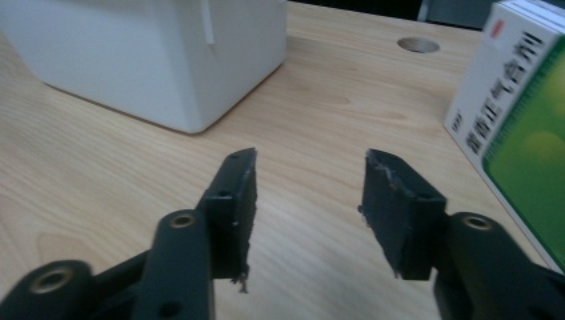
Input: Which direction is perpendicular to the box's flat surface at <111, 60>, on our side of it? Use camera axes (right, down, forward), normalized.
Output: [-0.46, 0.61, -0.65]
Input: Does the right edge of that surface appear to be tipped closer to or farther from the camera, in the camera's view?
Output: closer
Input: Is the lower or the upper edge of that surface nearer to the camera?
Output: upper
